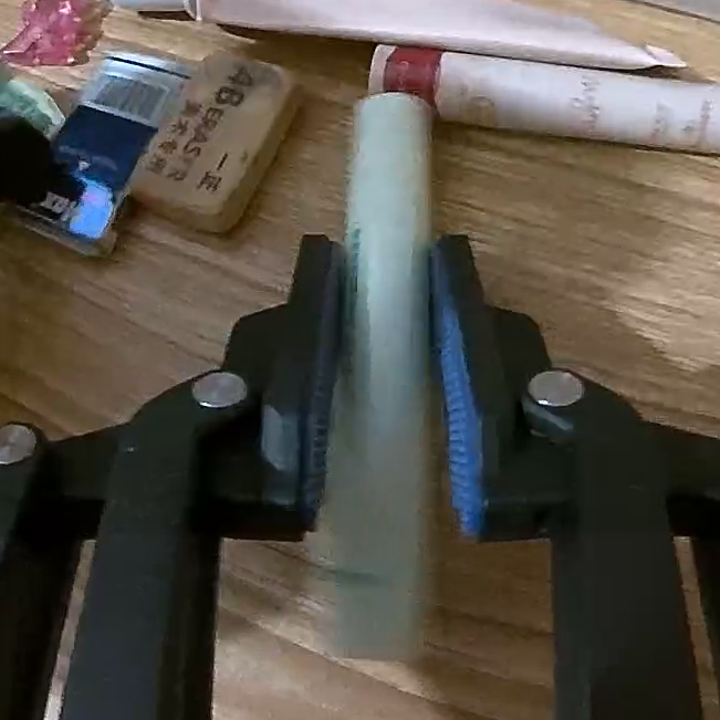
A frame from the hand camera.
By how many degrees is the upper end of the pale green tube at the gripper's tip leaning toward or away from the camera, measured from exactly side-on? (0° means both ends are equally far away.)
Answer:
Away by 14 degrees.
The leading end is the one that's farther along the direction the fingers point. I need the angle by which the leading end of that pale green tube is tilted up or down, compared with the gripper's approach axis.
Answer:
Up by 39 degrees.
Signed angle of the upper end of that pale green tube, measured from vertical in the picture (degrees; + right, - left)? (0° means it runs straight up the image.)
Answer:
2
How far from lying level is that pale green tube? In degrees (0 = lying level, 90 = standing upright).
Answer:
2 degrees.
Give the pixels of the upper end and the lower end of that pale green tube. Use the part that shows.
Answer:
(x=391, y=93) and (x=370, y=661)
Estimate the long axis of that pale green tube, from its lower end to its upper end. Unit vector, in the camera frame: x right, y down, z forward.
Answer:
x=0.05, y=-0.97, z=0.23
